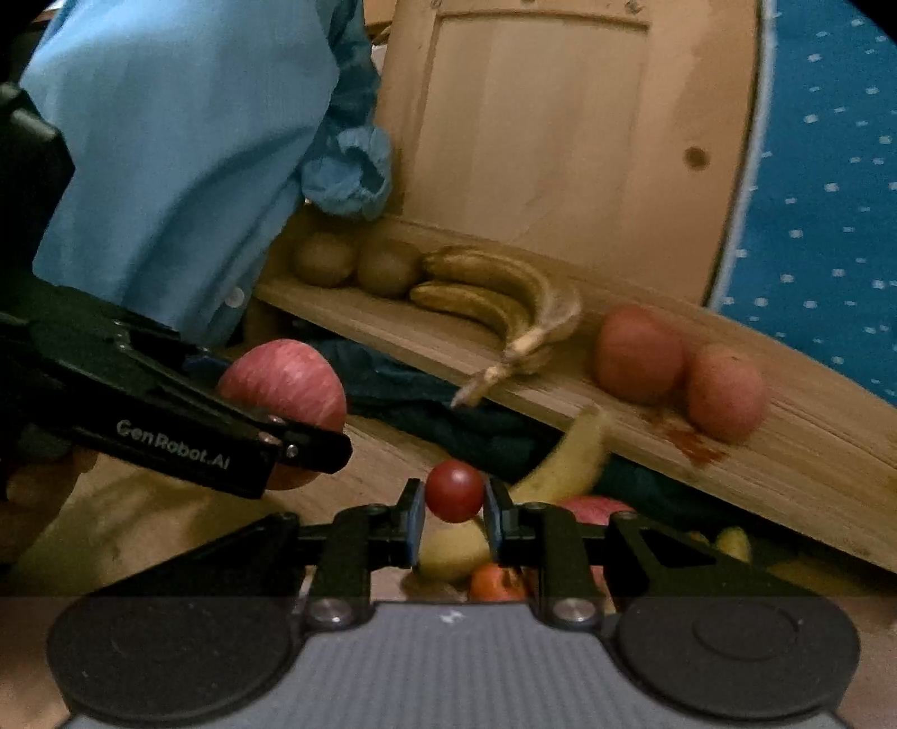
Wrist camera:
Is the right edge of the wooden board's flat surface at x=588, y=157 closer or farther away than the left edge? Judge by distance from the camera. closer
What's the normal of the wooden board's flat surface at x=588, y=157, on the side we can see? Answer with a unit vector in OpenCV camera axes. [-0.55, 0.31, -0.77]
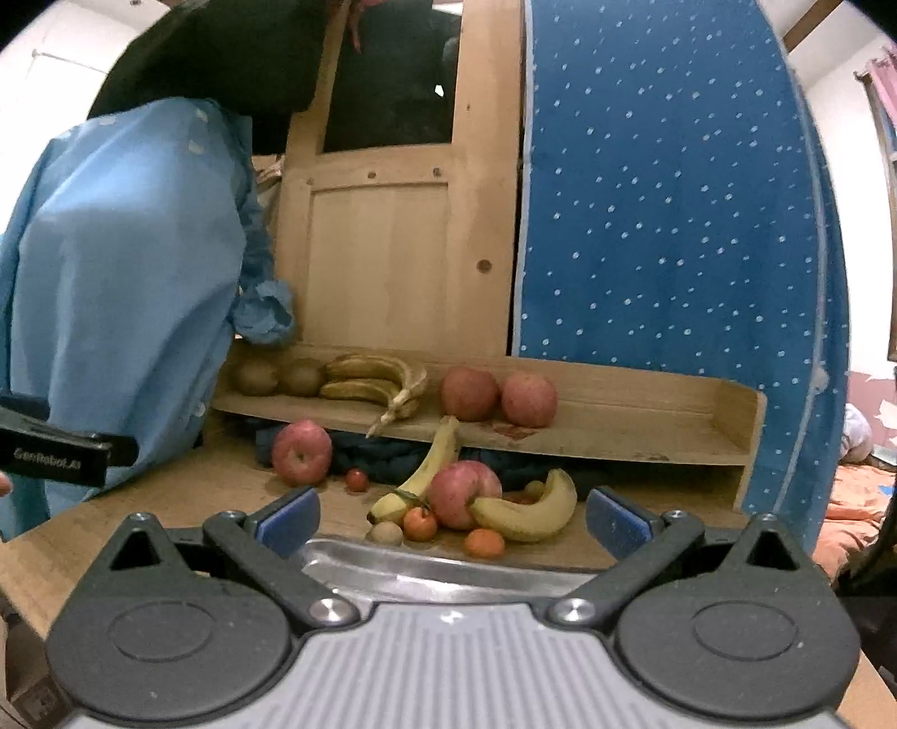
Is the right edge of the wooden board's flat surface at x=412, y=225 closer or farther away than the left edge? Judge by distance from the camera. closer
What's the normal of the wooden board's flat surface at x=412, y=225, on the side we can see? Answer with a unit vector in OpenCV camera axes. [-0.23, 0.15, -0.96]
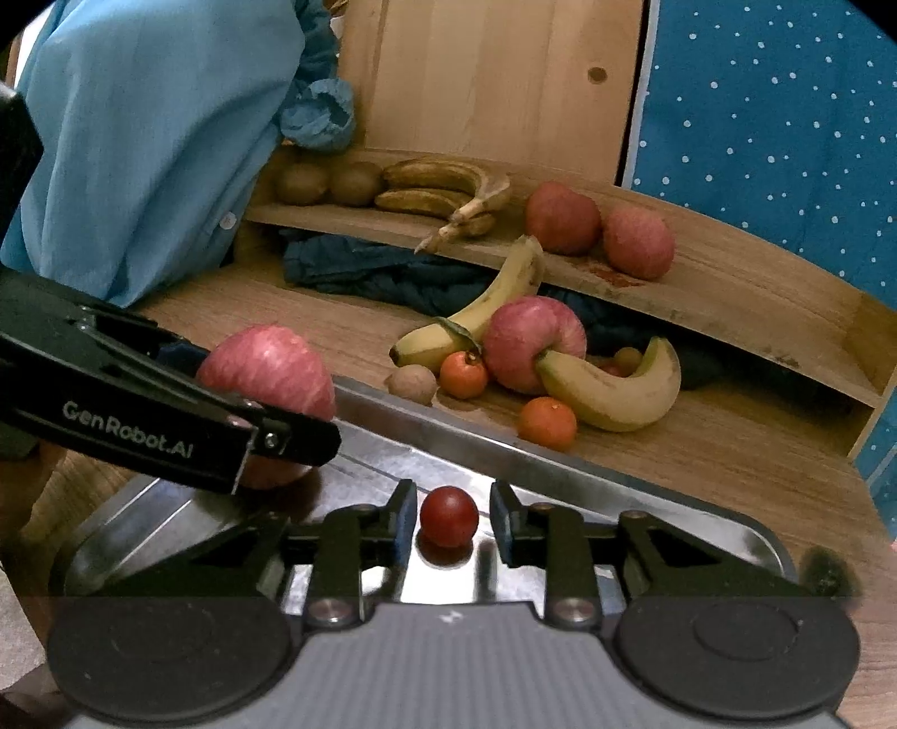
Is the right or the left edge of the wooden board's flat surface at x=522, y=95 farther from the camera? left
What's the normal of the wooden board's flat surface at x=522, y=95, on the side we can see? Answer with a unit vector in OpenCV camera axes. [-0.47, 0.40, -0.79]
